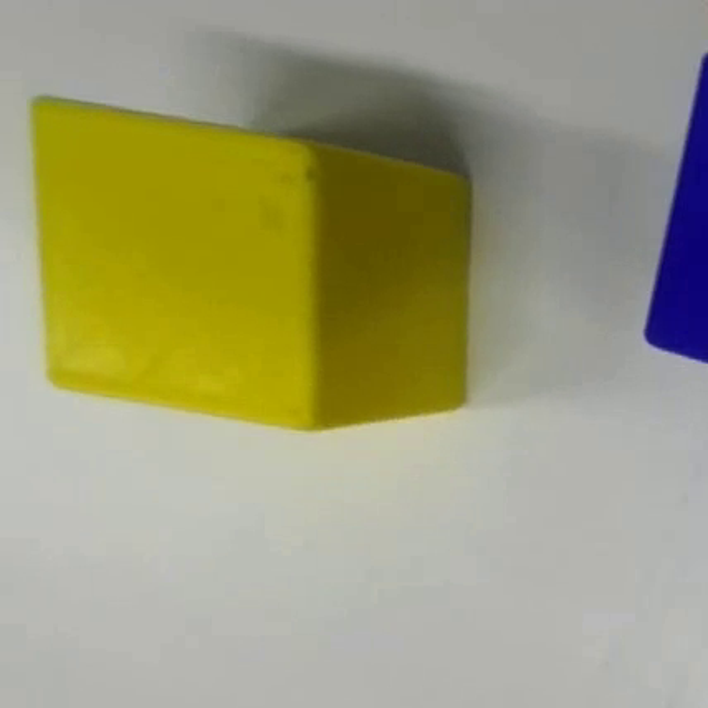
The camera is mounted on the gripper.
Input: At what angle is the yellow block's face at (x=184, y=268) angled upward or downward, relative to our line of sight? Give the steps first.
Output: Normal (right, down, forward): [-0.53, 0.07, -0.85]
Result: 2° downward.
